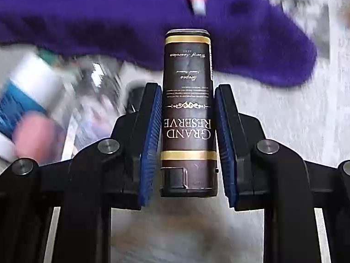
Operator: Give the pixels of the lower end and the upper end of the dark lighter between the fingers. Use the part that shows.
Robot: (187, 197) and (186, 28)
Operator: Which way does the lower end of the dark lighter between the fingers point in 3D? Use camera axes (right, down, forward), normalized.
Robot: x=-0.01, y=0.97, z=-0.23
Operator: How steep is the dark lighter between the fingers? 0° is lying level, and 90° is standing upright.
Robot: 3°.
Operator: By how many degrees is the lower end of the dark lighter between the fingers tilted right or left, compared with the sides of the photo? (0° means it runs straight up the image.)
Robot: 1° right.
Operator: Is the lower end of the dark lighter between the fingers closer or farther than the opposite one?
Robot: Closer.
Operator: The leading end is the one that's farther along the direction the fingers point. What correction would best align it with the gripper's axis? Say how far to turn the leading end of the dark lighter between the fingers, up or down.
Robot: Turn it 39° down.
